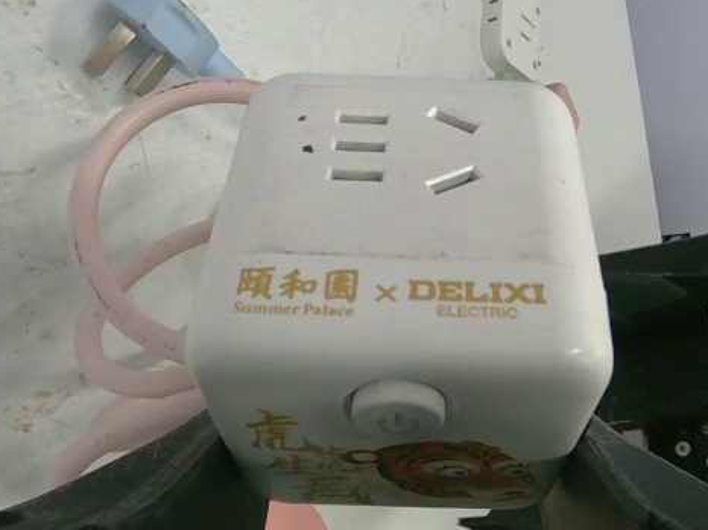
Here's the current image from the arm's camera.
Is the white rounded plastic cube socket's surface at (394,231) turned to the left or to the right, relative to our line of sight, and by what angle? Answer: 1 degree left
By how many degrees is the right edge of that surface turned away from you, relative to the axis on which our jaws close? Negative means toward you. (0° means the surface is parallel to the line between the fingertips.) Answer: 2
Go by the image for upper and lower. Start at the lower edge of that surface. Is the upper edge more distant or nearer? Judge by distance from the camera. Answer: More distant
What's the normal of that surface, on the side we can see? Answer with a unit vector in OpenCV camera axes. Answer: [-0.06, -0.62, -0.78]
